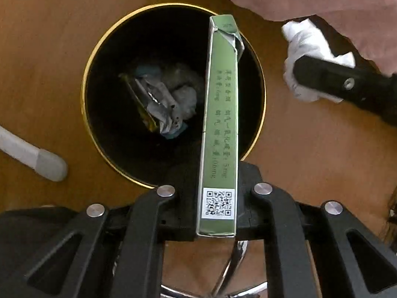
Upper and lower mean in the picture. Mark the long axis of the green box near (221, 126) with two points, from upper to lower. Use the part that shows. (224, 14) and (216, 237)
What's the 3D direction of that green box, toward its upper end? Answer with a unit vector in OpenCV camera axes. x=0.07, y=-0.96, z=0.28
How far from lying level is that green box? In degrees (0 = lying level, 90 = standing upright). 29 deg
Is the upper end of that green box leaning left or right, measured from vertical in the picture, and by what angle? right by 2 deg
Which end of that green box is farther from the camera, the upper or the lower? upper
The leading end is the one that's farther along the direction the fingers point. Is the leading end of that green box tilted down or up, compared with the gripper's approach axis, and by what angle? up by 44 deg
